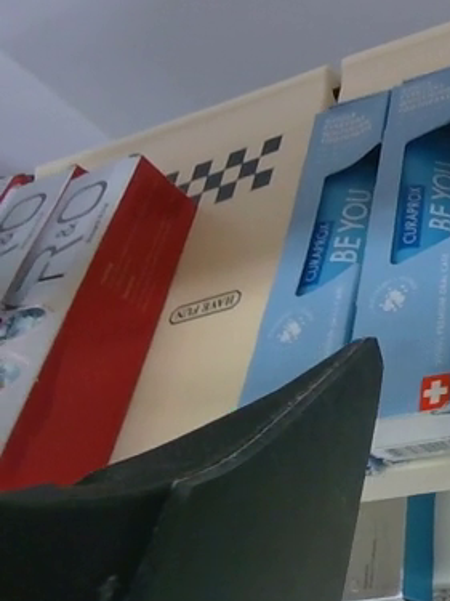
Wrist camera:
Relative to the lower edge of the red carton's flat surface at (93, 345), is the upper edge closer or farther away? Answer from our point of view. Farther away
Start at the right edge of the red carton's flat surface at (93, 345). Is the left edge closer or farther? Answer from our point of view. Closer
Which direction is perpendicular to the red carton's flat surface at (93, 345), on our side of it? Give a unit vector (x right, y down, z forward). x=0.76, y=-0.23, z=-0.61
